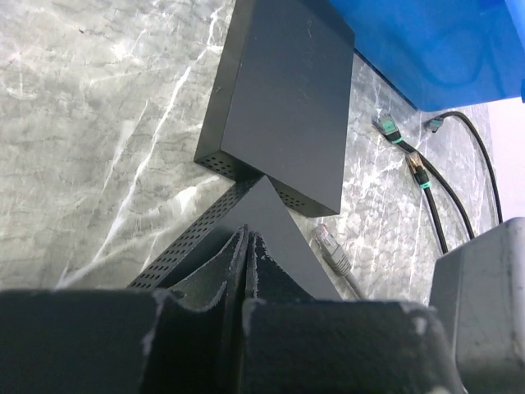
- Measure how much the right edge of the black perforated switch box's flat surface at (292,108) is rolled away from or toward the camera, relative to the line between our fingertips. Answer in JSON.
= {"direction": "away", "degrees": 42}
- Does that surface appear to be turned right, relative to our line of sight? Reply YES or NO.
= YES
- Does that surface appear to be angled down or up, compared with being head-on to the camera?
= up
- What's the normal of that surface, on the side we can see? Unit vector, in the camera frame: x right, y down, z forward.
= [0.67, -0.14, -0.73]
